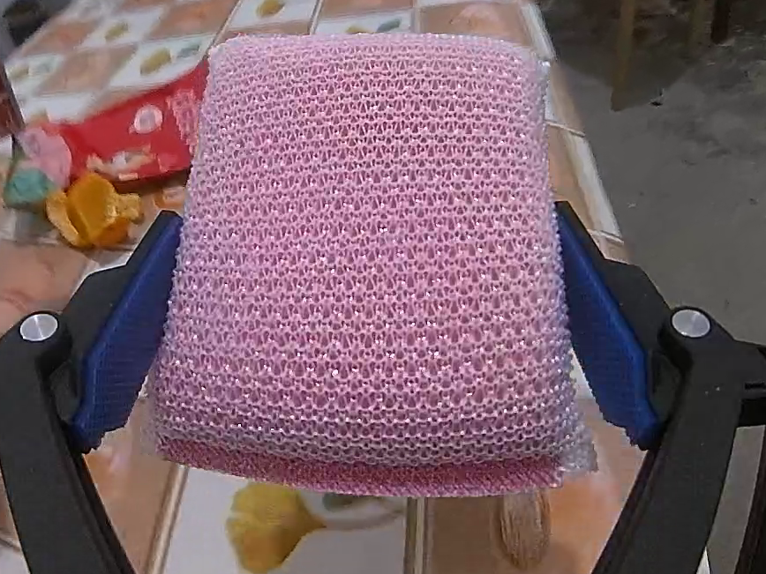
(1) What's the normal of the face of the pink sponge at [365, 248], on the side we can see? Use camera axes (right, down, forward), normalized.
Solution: x=-0.07, y=-0.27, z=-0.96
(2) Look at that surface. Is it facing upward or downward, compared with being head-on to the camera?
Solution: up
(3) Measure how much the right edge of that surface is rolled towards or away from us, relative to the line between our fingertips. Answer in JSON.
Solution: {"direction": "towards", "degrees": 6}
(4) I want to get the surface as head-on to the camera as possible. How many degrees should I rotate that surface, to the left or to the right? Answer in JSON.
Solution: {"turn": "right", "degrees": 6}
